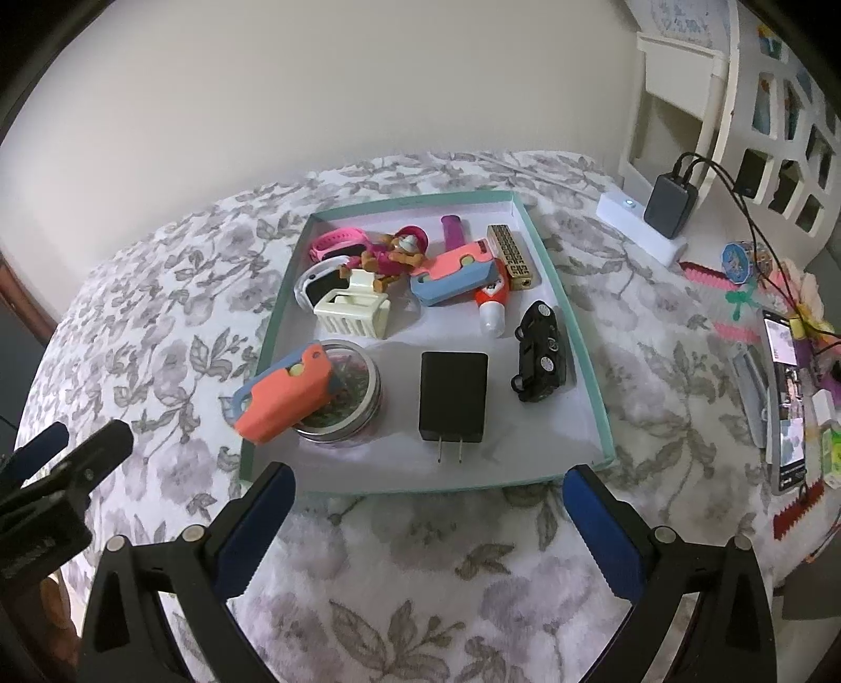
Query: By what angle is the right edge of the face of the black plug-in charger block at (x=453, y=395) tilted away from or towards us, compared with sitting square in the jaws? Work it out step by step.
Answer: Normal (right, down, forward): [-0.09, -0.46, -0.89]
Line between the fingertips: [1.00, 0.00, -0.01]
Result: towards us by 4 degrees
